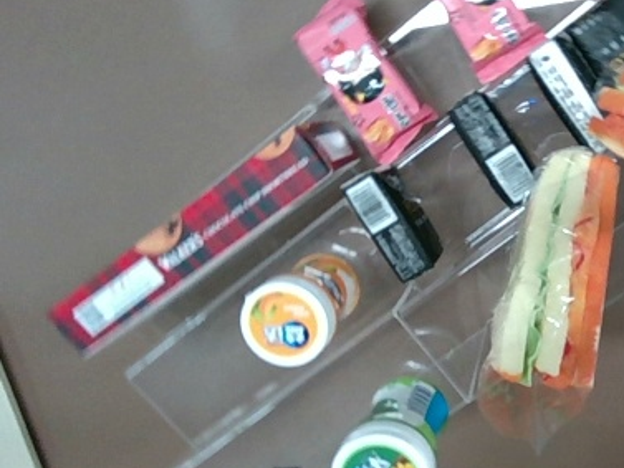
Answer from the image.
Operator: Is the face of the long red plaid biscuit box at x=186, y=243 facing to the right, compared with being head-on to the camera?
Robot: no
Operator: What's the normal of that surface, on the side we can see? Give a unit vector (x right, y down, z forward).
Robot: x=-0.33, y=0.21, z=-0.92
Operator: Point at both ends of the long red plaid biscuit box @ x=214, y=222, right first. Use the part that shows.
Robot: x=342, y=127 and x=64, y=333
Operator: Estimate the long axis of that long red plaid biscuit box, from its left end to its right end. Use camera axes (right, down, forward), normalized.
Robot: x=0.73, y=-0.56, z=-0.39
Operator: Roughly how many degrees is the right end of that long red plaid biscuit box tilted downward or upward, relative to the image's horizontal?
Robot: 37 degrees up
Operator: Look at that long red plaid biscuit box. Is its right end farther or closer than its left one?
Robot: closer
